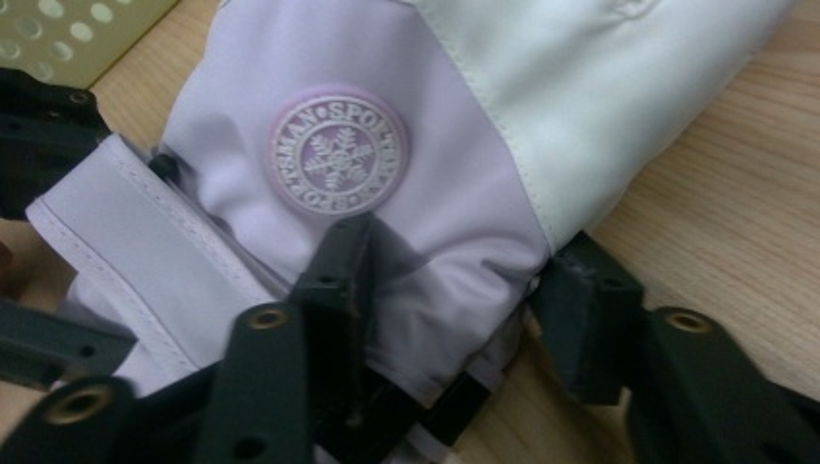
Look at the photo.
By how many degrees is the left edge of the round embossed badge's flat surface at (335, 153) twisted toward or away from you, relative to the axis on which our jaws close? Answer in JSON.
{"direction": "away", "degrees": 8}
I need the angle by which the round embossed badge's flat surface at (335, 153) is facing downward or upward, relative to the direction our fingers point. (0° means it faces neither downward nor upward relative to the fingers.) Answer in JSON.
{"direction": "up", "degrees": 3}
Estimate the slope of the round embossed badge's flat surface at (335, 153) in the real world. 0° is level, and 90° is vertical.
40 degrees
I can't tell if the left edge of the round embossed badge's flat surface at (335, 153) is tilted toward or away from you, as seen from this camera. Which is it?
Away
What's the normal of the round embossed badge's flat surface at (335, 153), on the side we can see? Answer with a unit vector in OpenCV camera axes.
x=-0.14, y=0.26, z=-0.96
